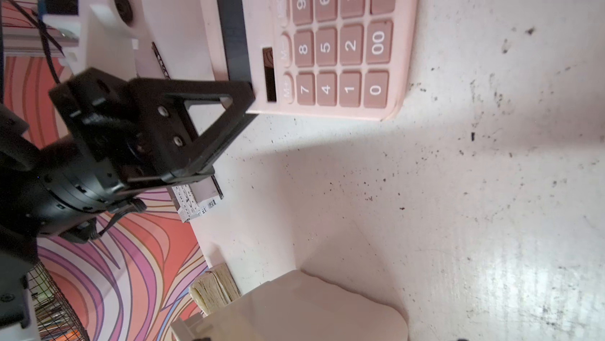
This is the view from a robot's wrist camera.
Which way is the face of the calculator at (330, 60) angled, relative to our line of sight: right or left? left
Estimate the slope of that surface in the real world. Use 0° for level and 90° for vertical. 10°
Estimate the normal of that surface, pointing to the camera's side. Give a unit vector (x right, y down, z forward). x=-0.63, y=0.24, z=-0.74
